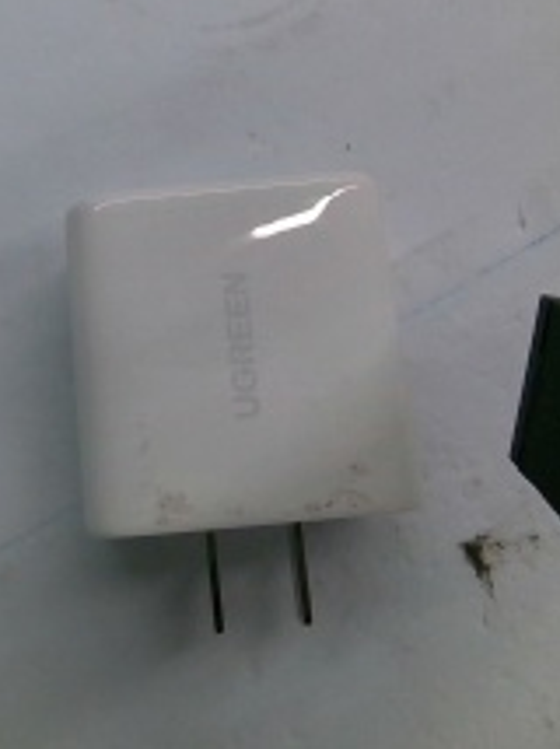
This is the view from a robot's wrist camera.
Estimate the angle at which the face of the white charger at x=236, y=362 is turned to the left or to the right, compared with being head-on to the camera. Right by 5 deg.
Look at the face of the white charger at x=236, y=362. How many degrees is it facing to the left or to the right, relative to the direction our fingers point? Left by 2 deg.
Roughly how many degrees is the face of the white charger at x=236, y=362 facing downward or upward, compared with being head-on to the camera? Up by 7 deg.
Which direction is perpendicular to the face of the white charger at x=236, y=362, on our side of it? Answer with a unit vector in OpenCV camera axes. (0.13, -0.11, -0.98)
